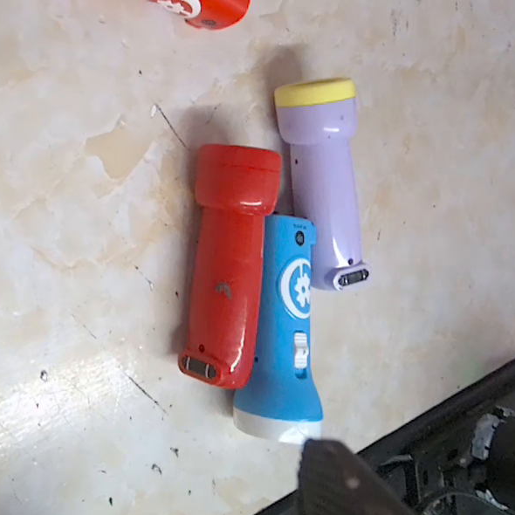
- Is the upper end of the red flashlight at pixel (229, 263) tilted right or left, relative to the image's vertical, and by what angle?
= Right by 6°.
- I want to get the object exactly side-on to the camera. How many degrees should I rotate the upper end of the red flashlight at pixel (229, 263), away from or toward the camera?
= Turn it away from the camera by 6°.
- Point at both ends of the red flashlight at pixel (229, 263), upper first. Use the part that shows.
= (240, 146) and (216, 386)
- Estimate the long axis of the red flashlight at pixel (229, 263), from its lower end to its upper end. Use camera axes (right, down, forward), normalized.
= (0.12, -0.99, -0.09)
